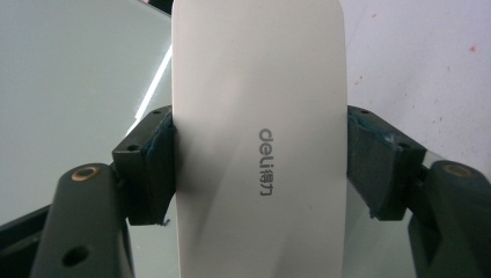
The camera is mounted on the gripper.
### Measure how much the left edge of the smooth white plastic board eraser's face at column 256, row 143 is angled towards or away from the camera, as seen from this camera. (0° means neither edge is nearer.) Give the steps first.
Normal (right, down, forward): (0.03, 0.05, -1.00)
Result: 4° towards

